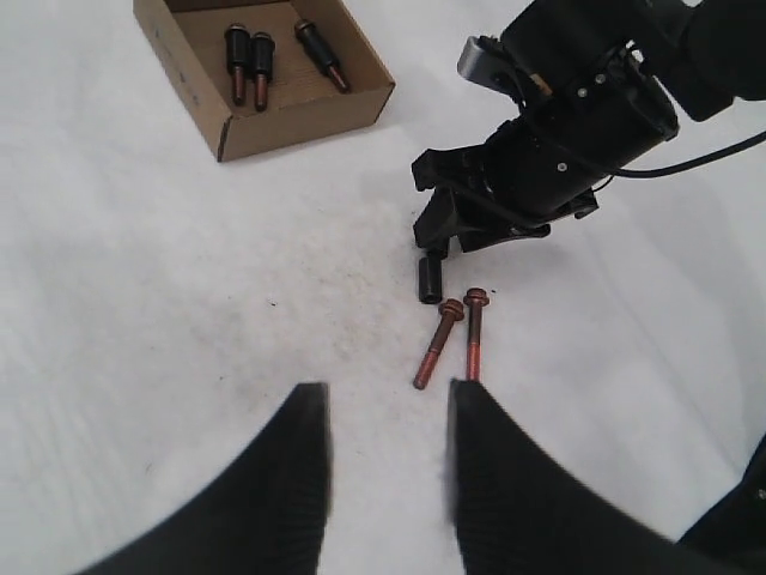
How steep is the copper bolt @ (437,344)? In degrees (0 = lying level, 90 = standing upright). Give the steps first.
Ends: lower (417,389); upper (457,300)
Axis, upper to lower (right, down, forward): [-0.41, 0.74, -0.53]
Up: [0.35, -0.43, -0.83]
Result: 1 degree

